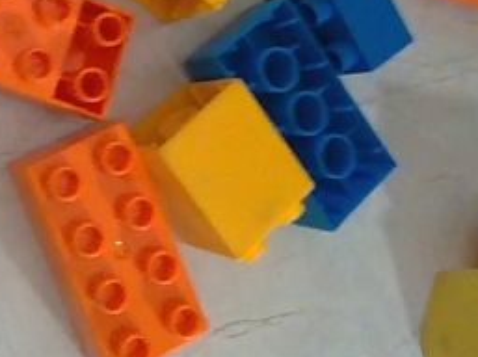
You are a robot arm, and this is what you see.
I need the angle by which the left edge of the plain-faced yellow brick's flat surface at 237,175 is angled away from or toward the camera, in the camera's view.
toward the camera by 32 degrees
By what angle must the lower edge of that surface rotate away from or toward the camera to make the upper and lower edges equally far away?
turn it toward the camera by 4 degrees
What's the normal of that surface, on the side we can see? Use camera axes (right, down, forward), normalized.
[0.53, 0.06, -0.84]
